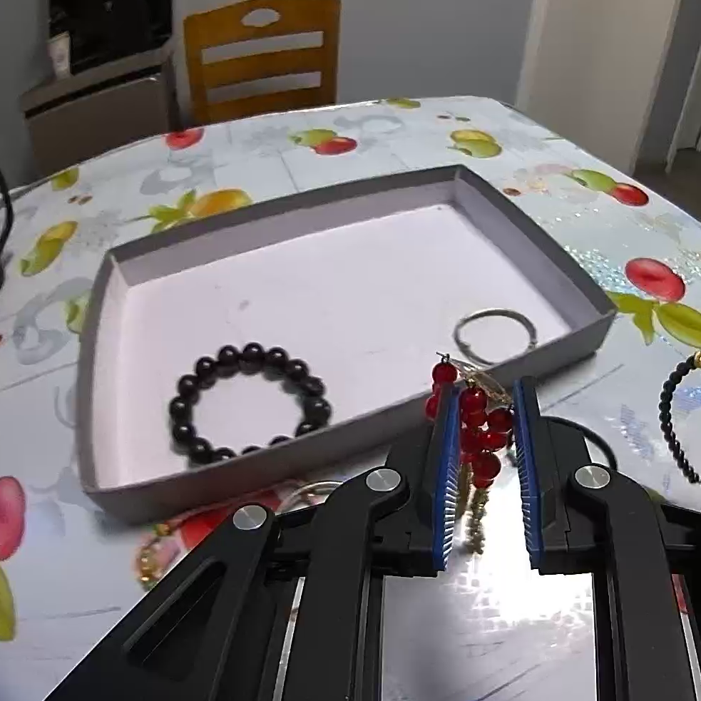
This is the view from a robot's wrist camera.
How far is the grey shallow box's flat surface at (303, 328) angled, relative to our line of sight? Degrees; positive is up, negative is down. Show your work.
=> Normal (right, down, forward): x=-0.09, y=-0.65, z=-0.76
Result: 44
